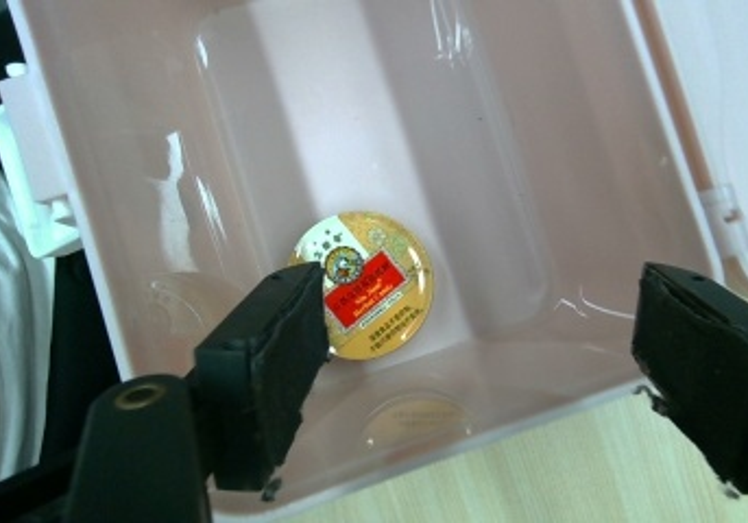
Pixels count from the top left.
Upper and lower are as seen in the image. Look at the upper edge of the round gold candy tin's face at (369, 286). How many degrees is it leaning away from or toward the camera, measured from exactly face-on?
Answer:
Away from the camera by 1 degree.
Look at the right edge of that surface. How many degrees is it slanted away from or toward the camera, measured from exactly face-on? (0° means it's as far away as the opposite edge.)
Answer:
Toward the camera by 2 degrees.
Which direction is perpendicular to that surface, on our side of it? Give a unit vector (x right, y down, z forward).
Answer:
x=-0.02, y=-0.07, z=-1.00
